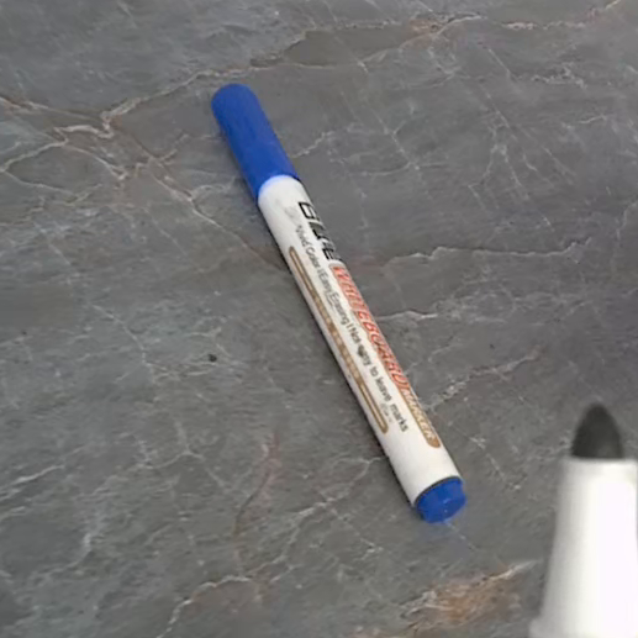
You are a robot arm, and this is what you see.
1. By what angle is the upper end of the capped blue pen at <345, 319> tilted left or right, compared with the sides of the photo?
Left by 28°
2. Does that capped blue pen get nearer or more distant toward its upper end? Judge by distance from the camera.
More distant
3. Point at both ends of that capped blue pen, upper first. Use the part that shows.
<222, 87> and <451, 518>
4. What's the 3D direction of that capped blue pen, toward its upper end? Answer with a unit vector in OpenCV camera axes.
[-0.39, -0.74, 0.54]
